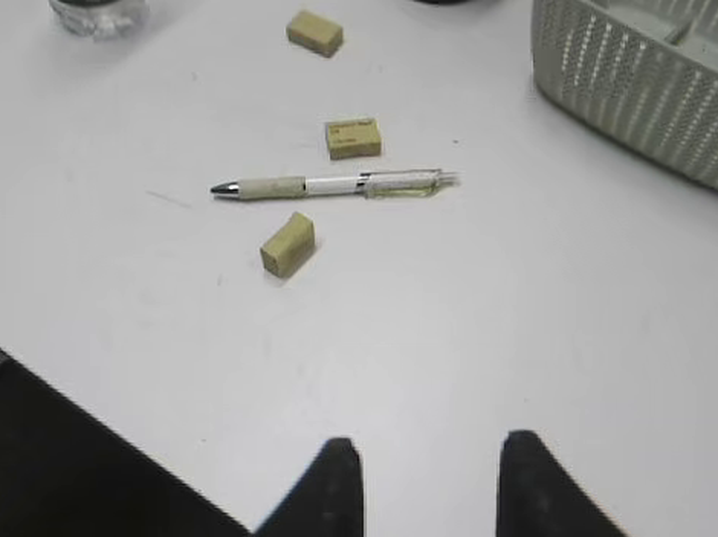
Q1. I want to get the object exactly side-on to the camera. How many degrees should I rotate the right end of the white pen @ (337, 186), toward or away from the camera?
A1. turn it toward the camera by 3 deg

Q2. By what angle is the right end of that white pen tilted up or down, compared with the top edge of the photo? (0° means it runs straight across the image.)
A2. up by 2 deg

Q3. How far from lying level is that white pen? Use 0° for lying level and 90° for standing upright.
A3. 2 deg

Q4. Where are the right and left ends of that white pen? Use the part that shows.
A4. (457, 181) and (211, 191)

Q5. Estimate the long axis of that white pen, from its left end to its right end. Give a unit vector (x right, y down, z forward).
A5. (0.99, -0.07, 0.07)

